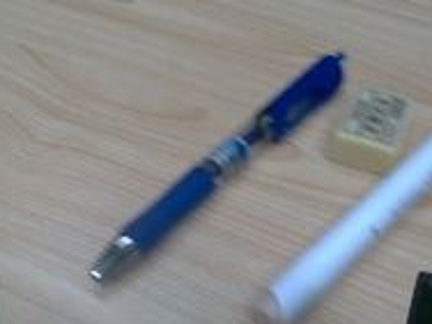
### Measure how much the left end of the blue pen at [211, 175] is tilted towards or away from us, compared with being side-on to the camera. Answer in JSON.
{"direction": "towards", "degrees": 39}

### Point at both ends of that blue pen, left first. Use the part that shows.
[92, 277] and [345, 59]

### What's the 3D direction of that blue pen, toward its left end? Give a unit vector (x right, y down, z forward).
x=-0.62, y=0.51, z=-0.60

